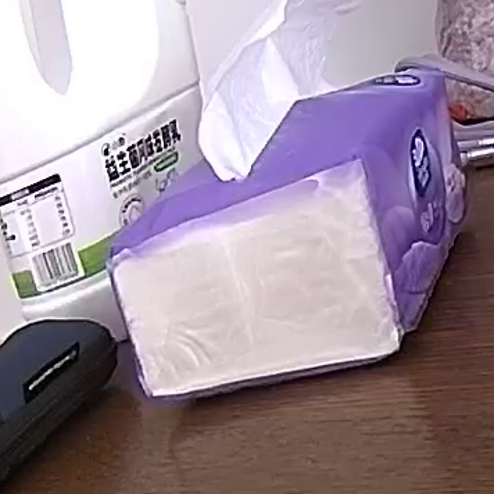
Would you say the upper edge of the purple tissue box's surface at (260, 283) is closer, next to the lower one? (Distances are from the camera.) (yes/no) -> Yes.
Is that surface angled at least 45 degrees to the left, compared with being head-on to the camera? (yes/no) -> No.
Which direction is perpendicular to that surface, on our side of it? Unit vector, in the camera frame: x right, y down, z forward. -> x=-0.34, y=0.34, z=-0.88
